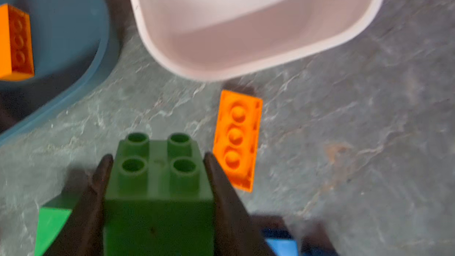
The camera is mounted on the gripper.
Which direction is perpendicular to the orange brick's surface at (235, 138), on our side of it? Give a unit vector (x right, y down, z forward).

x=0.03, y=0.06, z=-1.00

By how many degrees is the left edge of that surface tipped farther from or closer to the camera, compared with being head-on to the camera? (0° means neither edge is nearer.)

3 deg closer to the camera

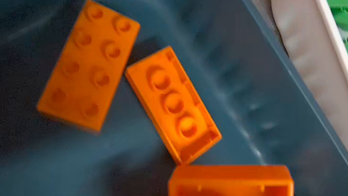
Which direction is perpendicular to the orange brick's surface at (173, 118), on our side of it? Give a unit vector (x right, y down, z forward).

x=0.28, y=-0.19, z=-0.94

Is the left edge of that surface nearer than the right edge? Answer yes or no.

Yes

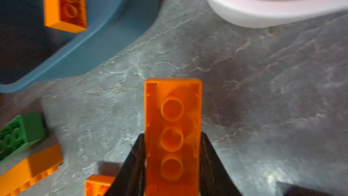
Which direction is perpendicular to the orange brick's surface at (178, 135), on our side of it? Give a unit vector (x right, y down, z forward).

x=0.01, y=0.21, z=-0.98

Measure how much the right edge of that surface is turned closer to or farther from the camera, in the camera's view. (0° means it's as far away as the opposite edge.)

2 deg farther from the camera

